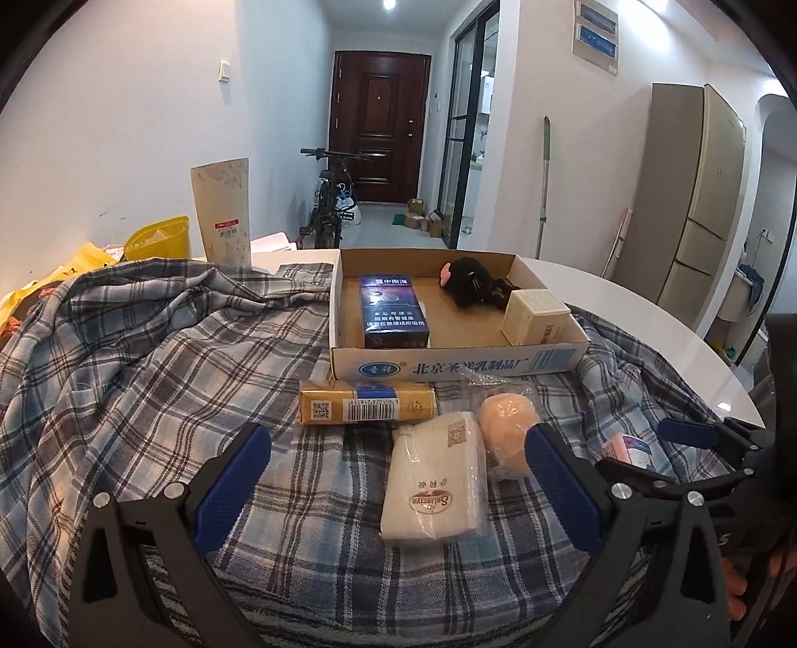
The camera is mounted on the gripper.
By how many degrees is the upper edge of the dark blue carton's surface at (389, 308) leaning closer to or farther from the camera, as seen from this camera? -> farther from the camera by 57°
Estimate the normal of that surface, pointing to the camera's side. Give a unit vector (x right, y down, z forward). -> (0.08, -0.81, -0.58)
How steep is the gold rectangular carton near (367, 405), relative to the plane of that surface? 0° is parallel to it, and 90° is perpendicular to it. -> 8°
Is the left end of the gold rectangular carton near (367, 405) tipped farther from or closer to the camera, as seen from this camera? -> closer to the camera
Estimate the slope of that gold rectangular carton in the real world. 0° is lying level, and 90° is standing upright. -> 7°
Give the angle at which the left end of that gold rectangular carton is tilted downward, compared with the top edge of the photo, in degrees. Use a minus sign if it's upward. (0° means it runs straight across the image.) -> 1
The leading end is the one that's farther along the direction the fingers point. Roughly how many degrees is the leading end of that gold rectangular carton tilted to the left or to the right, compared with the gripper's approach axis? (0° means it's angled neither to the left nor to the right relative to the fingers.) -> to the right by 74°
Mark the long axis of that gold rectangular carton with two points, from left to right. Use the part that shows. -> (298, 404) and (436, 403)
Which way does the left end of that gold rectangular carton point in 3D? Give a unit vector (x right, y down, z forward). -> (-0.95, -0.05, -0.30)
